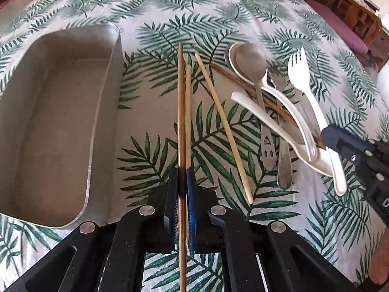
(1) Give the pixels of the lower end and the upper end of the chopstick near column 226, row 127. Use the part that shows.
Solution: column 252, row 203 and column 196, row 53
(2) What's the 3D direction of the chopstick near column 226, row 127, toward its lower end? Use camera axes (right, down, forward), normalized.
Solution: x=0.25, y=0.90, z=-0.37
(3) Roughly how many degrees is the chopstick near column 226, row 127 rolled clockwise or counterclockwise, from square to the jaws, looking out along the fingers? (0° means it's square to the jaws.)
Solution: 17 deg counterclockwise
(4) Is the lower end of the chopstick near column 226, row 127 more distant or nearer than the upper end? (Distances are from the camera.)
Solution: nearer
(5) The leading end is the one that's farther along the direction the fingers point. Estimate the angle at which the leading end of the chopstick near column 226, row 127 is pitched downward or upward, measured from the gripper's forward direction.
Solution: 45 deg upward
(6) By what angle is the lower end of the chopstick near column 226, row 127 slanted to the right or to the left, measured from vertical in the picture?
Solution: 20 deg to the right
